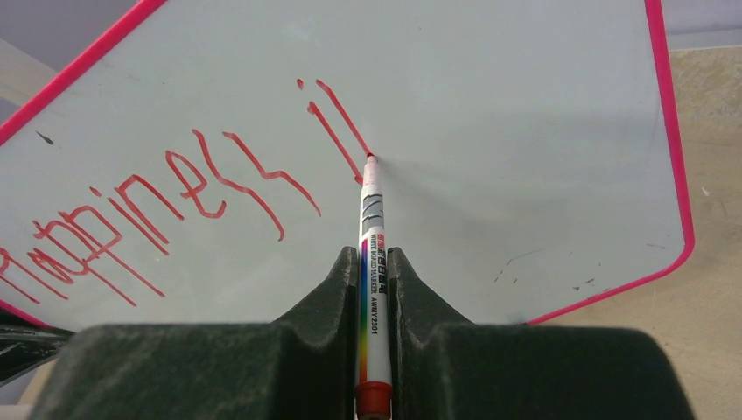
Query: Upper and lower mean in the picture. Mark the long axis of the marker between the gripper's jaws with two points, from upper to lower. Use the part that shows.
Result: (370,154) and (375,419)
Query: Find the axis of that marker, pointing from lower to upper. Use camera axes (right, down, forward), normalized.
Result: (-0.01, -0.55, 0.84)
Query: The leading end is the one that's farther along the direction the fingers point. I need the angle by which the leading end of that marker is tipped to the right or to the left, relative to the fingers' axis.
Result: Left by 1 degree.
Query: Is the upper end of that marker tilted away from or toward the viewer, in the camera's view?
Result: Away.
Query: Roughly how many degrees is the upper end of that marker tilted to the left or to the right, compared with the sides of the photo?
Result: Left by 1 degree.
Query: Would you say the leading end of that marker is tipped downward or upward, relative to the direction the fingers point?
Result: Down.
